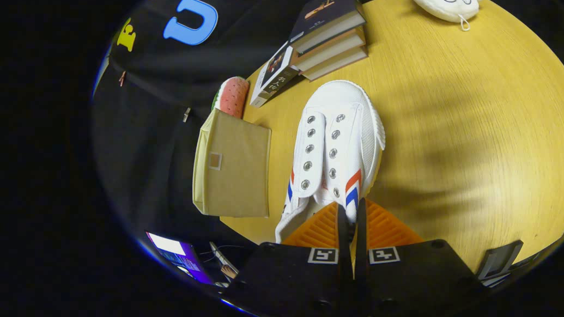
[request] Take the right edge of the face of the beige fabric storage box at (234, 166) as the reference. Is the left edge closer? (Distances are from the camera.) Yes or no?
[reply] yes
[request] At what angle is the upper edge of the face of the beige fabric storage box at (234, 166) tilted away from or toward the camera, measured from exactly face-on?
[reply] 3° away
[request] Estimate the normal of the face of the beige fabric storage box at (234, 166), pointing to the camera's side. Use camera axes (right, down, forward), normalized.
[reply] x=0.63, y=-0.10, z=-0.77
